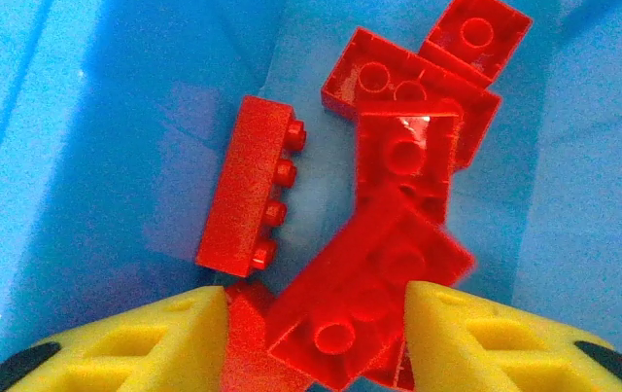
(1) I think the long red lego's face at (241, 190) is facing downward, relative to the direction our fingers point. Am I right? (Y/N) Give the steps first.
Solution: Normal (right, down, forward): x=0.00, y=-0.06, z=-1.00
Fingers: x=0.00, y=-0.51, z=0.86
Result: N
